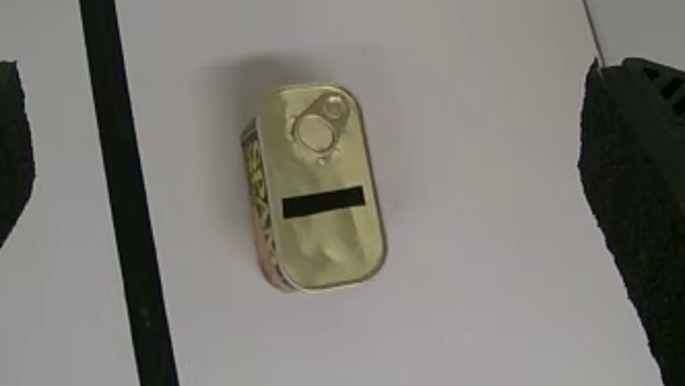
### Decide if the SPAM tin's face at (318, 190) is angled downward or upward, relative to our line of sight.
Up

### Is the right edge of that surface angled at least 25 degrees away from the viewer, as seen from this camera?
No

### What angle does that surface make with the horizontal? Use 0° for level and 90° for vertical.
1 degree

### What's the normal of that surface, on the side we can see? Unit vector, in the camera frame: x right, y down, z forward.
(0.29, -0.14, -0.95)

